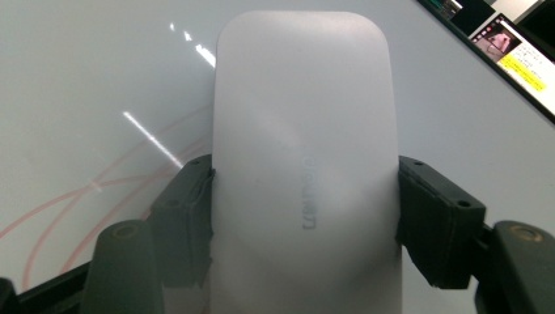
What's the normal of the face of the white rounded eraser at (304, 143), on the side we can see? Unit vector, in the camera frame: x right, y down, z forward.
x=0.03, y=-0.16, z=-0.99
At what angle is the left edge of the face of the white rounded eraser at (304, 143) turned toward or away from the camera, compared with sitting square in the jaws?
1° toward
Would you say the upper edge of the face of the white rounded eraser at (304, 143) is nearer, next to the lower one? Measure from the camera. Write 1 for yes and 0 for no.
0
